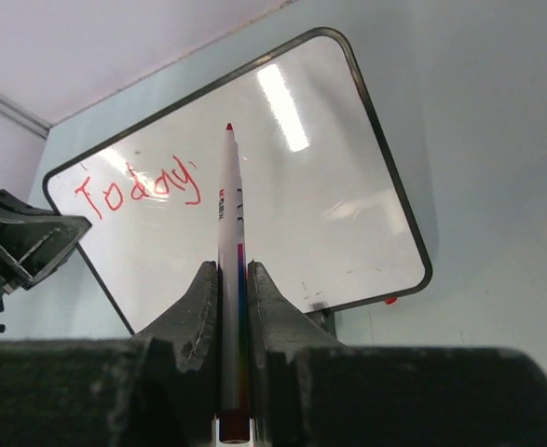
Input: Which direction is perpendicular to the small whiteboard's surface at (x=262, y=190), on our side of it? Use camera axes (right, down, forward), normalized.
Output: [-0.24, 0.42, -0.88]
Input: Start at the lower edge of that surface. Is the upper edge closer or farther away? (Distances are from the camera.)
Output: closer
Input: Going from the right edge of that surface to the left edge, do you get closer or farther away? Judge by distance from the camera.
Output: farther away
